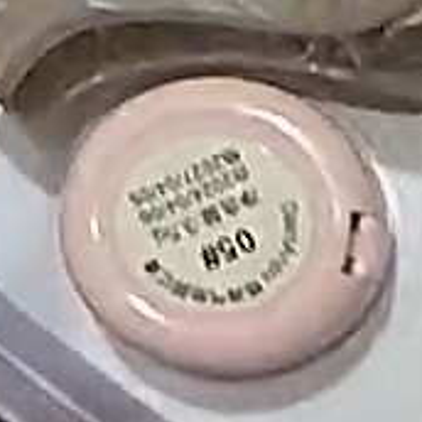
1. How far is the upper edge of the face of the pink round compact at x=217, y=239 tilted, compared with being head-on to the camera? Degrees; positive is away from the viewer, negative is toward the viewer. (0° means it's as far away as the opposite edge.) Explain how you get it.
Normal (right, down, forward): x=-0.17, y=-0.10, z=-0.98
Result: 5
